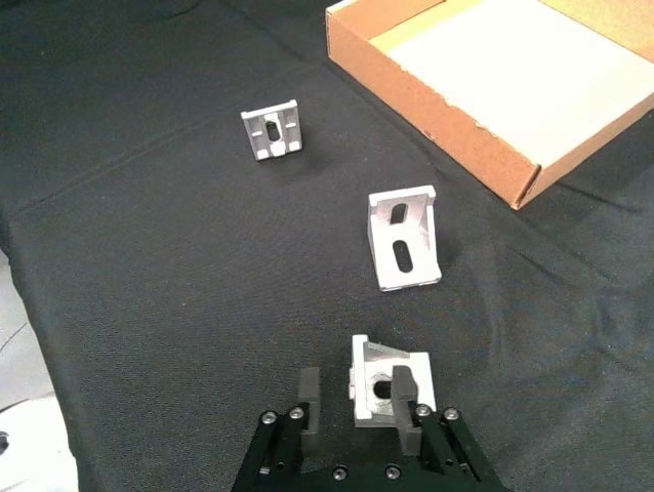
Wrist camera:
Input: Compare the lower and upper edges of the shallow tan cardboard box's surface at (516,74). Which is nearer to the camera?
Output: the lower edge
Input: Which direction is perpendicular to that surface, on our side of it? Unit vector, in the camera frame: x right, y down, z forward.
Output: [-0.02, -0.49, -0.87]
